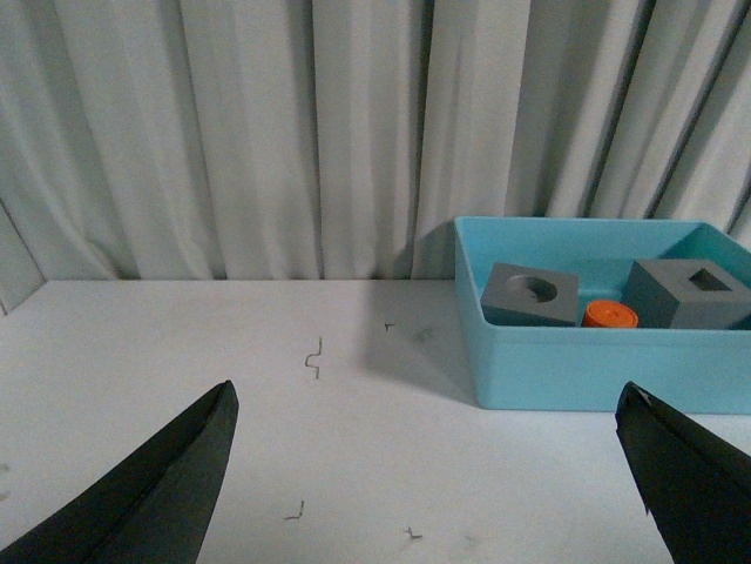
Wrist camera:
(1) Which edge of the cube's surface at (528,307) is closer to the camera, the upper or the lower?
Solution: lower
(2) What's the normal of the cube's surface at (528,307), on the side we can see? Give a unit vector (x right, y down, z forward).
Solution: x=0.00, y=-0.81, z=-0.59
